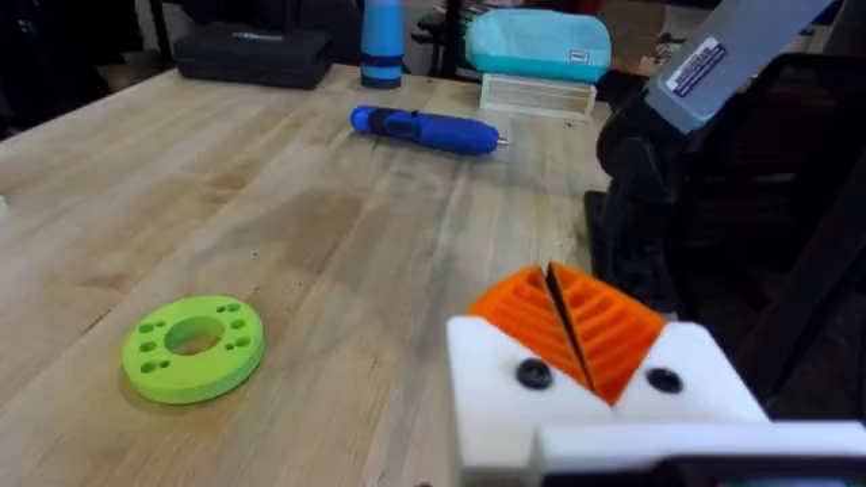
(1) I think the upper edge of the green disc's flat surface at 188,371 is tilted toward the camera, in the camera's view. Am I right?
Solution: No.
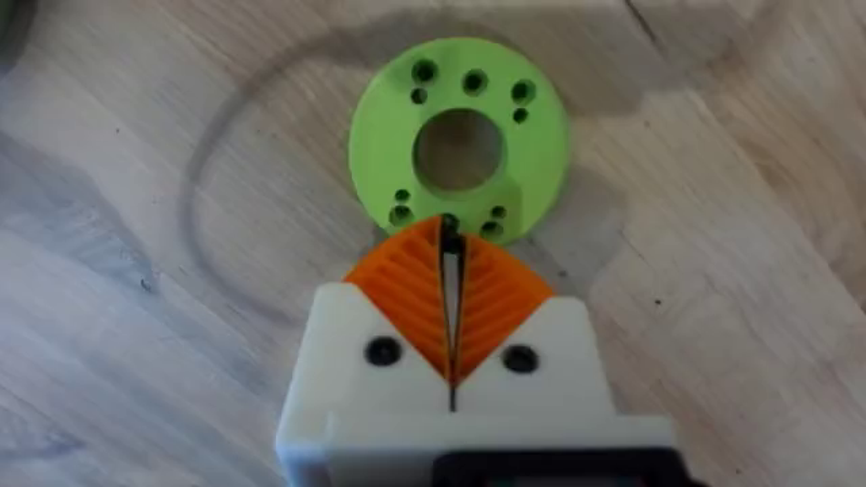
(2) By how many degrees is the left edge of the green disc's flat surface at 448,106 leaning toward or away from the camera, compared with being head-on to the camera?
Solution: 2° toward.
